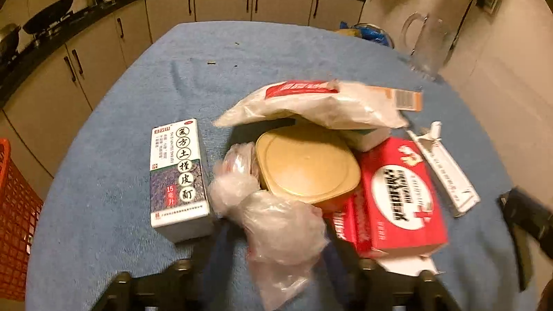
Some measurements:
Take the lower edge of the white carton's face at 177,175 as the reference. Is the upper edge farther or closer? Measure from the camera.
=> Farther
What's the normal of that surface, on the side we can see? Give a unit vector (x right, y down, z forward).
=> x=0.08, y=-0.61, z=-0.79
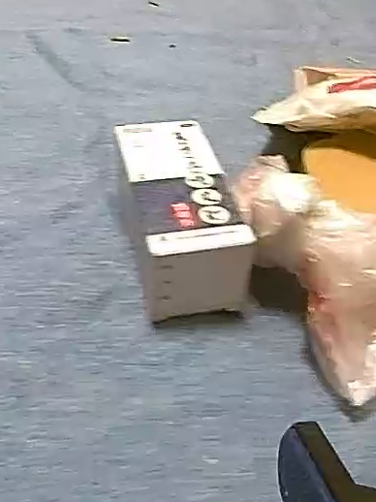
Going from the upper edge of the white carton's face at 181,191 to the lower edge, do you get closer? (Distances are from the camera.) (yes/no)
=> Yes
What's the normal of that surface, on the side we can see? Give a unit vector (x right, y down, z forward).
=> x=0.07, y=-0.71, z=-0.70
